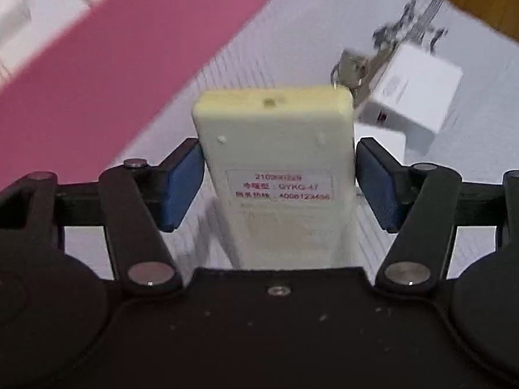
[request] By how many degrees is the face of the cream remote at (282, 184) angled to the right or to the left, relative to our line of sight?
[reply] 7 degrees left
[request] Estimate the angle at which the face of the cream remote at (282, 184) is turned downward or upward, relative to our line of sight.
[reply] 44 degrees down
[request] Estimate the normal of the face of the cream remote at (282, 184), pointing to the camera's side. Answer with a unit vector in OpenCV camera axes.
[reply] (-0.13, 0.70, -0.70)
